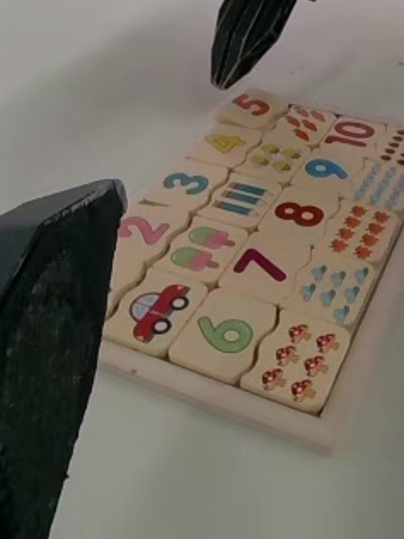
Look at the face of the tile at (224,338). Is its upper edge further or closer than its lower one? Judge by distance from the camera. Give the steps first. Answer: Normal (right, down, forward): [-0.05, -0.72, -0.69]
Result: Further
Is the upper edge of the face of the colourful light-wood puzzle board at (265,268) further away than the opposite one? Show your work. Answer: Normal (right, down, forward): [-0.04, -0.74, -0.67]
Result: Yes
